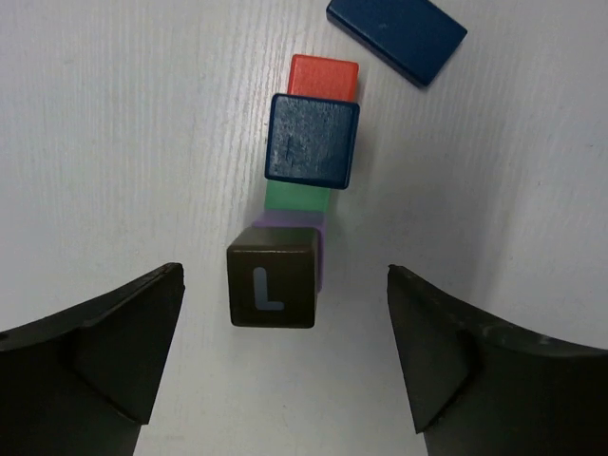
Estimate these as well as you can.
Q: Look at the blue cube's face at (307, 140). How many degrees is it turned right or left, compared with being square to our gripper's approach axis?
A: 6° left.
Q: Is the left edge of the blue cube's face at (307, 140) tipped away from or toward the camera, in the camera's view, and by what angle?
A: 4° away from the camera.
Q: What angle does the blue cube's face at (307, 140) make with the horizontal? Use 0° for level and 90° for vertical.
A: 1°.
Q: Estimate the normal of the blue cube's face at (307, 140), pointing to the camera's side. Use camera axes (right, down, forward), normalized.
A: x=-0.08, y=0.22, z=-0.97
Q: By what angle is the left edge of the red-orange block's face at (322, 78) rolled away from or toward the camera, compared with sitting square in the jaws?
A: 5° away from the camera.
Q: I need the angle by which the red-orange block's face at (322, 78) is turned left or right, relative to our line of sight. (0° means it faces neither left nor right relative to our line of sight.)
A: 2° left.
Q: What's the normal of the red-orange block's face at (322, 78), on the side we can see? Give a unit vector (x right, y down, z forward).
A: x=-0.07, y=0.21, z=-0.98
